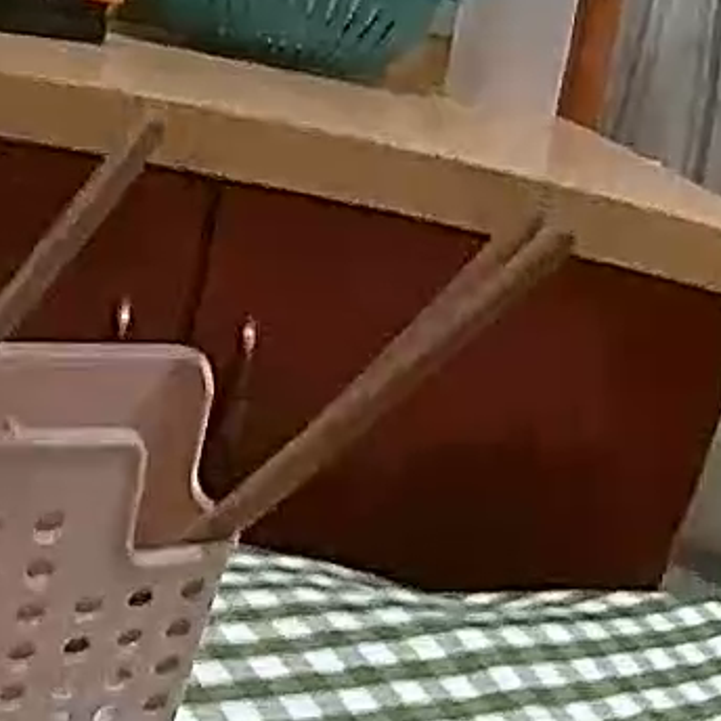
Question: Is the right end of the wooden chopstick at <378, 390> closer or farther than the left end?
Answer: closer

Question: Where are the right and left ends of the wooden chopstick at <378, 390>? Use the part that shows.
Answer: <556, 222> and <191, 551>

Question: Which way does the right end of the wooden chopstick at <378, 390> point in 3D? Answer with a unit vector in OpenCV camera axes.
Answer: x=0.72, y=-0.64, z=-0.26

